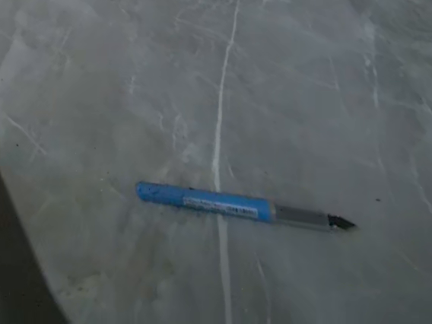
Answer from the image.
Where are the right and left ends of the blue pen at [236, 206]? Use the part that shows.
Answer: [354, 226] and [136, 190]
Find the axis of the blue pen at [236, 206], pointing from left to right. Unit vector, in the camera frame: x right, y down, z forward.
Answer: [1.00, 0.00, 0.03]
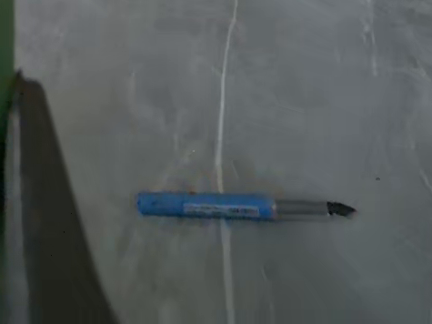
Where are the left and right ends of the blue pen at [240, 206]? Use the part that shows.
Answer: [136, 203] and [354, 210]
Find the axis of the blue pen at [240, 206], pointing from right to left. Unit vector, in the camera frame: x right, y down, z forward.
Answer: [-0.99, 0.09, 0.09]
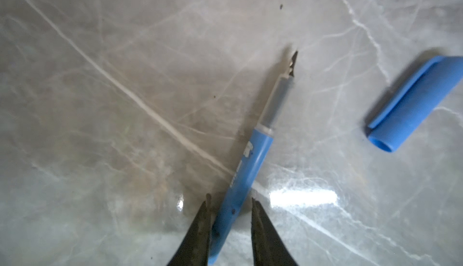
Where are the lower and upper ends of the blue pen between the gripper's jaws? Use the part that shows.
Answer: [207, 262] and [298, 51]
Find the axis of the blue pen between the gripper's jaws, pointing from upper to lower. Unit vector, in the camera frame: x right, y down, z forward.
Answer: [-0.41, 0.91, 0.09]
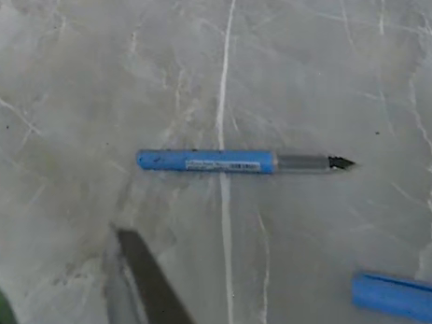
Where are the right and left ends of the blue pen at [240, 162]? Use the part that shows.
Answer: [355, 165] and [136, 160]
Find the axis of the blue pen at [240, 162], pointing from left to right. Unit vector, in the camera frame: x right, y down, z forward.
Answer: [1.00, -0.04, -0.05]
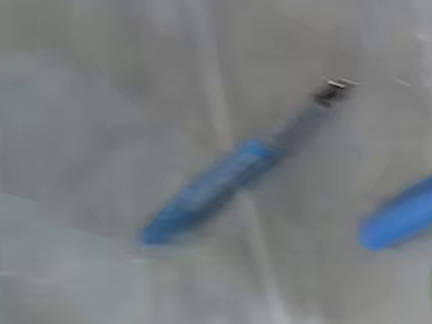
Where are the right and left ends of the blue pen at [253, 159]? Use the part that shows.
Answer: [351, 85] and [143, 242]
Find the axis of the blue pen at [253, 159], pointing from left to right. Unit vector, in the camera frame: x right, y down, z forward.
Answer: [0.61, -0.55, -0.57]
